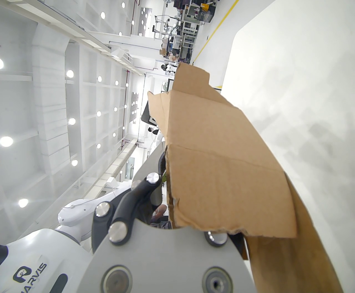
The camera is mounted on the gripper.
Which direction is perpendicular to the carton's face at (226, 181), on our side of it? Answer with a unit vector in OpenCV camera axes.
x=0.20, y=-0.59, z=-0.78
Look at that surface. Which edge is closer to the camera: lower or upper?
lower
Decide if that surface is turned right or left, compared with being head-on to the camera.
right
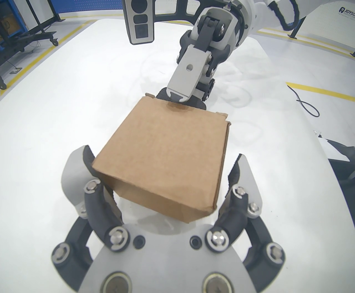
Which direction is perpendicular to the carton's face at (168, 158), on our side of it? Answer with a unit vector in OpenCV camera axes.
x=0.11, y=-0.56, z=-0.82
